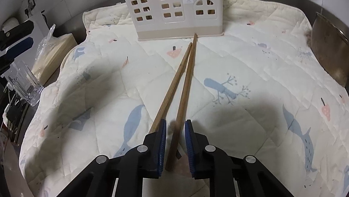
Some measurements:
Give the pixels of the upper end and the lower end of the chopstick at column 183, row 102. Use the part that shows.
column 196, row 33 and column 168, row 170

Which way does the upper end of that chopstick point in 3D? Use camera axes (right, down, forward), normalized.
x=0.21, y=-0.80, z=0.56

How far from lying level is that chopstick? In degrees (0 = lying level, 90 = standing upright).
1 degree

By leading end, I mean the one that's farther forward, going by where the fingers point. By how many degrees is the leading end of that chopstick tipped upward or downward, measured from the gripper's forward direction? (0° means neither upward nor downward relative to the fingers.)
upward by 37 degrees

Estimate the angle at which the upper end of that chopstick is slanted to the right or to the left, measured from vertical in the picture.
to the right by 12 degrees

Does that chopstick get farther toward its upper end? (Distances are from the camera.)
yes

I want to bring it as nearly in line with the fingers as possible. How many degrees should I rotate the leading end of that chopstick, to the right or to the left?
turn it to the left by 15 degrees

